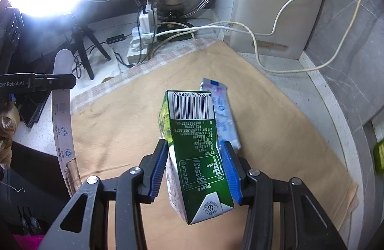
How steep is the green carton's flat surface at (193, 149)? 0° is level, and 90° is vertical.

23°

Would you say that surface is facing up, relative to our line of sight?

Yes

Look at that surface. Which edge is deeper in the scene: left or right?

Right

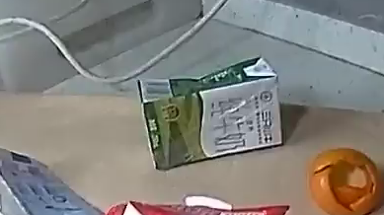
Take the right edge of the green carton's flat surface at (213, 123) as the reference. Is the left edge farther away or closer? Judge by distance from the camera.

Closer

